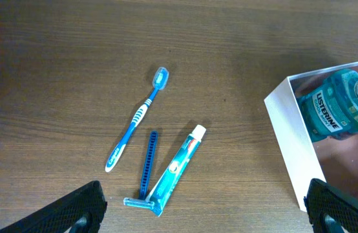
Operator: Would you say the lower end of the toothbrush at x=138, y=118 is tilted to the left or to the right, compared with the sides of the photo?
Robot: left
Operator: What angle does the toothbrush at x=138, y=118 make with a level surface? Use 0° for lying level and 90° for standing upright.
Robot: 1°
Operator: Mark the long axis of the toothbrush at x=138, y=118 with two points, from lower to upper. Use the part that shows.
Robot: x=105, y=171 and x=168, y=69
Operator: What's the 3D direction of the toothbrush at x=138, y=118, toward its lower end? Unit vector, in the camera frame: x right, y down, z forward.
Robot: x=-0.48, y=0.85, z=-0.21
